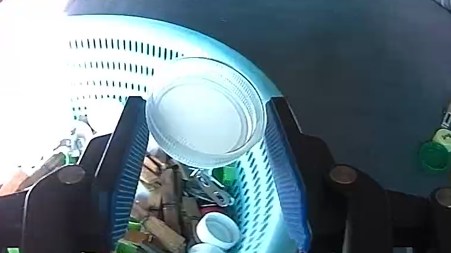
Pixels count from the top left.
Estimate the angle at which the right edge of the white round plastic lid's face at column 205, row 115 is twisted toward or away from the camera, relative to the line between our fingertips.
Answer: 3 degrees toward
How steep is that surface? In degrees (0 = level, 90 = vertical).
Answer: 36 degrees
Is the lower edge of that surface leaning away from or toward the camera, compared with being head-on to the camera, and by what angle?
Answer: 6 degrees toward
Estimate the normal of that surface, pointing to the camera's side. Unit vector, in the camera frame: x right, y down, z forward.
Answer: (0.03, -0.07, -1.00)
